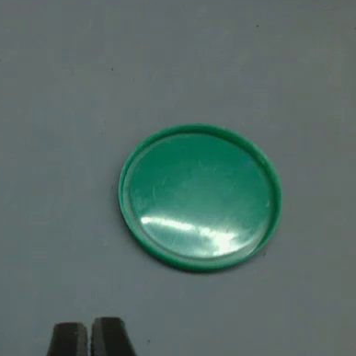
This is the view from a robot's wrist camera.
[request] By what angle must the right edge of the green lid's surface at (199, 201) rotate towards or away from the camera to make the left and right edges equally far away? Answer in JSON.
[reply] {"turn": "towards", "degrees": 7}
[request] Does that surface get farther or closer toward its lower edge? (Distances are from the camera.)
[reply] closer
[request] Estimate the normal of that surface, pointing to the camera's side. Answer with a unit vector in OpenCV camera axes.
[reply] (0.07, -0.49, -0.87)
